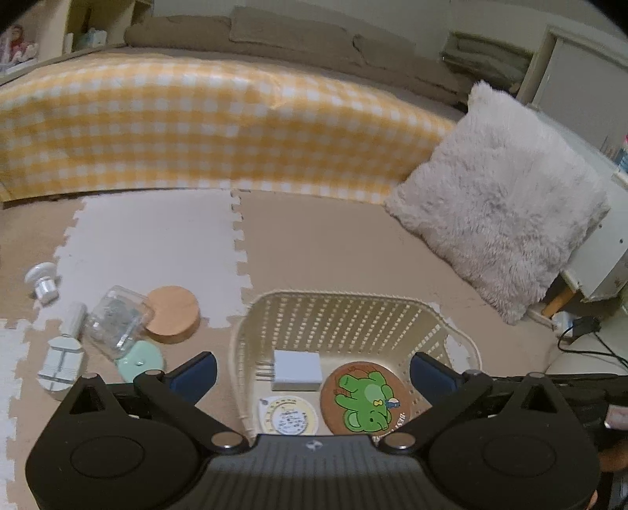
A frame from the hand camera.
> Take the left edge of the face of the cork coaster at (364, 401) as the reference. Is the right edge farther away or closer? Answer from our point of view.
Farther away.
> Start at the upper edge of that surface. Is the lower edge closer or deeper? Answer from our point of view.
Closer.
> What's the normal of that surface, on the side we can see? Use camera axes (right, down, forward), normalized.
[0.23, -0.74, -0.64]
